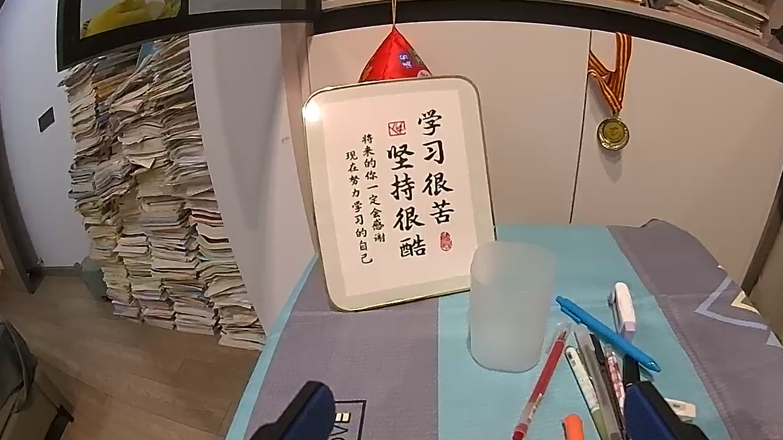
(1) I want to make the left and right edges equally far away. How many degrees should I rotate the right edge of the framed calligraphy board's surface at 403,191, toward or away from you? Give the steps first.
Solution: Normal (right, down, forward): (0.06, 0.01, -1.00)
Result: turn it 5° toward me
